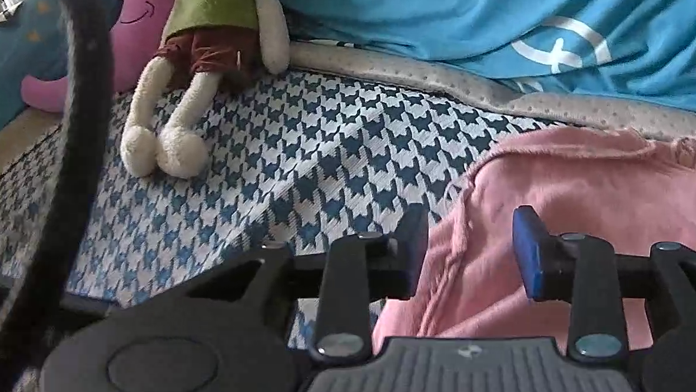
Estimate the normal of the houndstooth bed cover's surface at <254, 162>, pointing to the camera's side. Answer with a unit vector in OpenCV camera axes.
x=-0.32, y=-0.66, z=-0.68
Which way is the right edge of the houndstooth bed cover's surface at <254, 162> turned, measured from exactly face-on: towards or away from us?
towards us
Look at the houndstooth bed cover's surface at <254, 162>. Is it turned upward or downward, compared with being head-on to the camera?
upward
